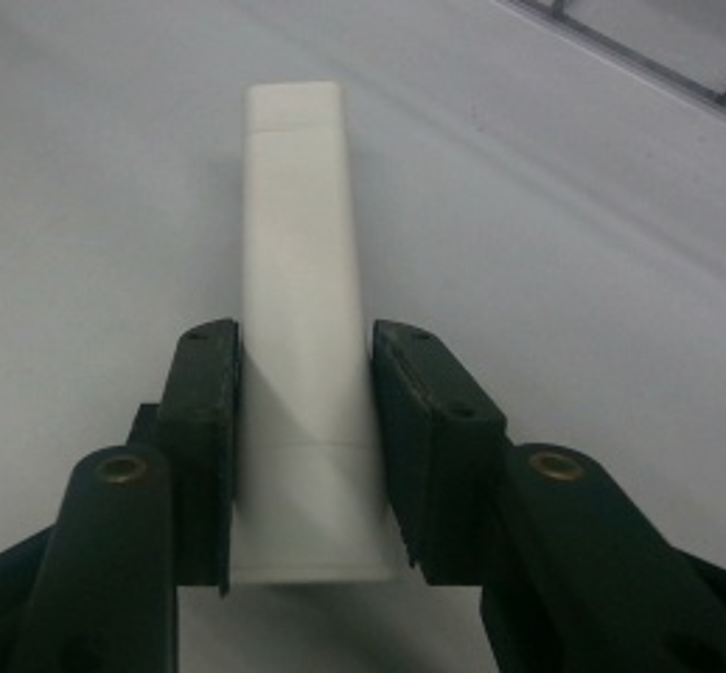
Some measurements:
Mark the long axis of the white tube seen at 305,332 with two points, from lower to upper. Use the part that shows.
312,581 and 296,83
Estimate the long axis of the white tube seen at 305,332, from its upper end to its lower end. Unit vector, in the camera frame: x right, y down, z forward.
x=0.07, y=0.91, z=-0.40
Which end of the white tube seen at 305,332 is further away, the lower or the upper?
Upper.
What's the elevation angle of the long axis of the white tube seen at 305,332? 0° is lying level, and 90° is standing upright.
4 deg.
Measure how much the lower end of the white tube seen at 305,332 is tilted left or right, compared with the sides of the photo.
Right by 2 deg.
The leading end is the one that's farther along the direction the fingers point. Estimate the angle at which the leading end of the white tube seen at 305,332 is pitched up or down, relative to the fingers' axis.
Up by 48 deg.
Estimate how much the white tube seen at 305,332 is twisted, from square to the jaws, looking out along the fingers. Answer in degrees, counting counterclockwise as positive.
0
